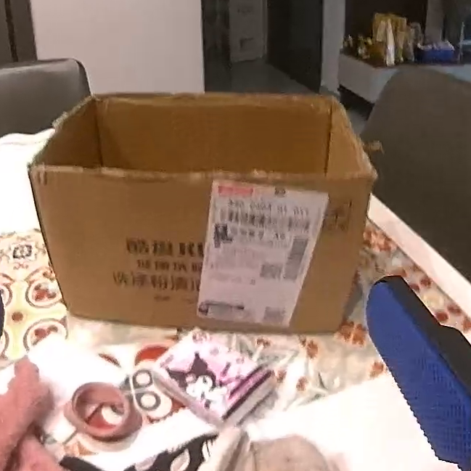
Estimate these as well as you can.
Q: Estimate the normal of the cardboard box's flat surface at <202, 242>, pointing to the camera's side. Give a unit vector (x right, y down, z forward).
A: [-0.05, 0.62, -0.78]
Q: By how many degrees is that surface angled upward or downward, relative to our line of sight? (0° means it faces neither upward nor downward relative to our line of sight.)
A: 39° down
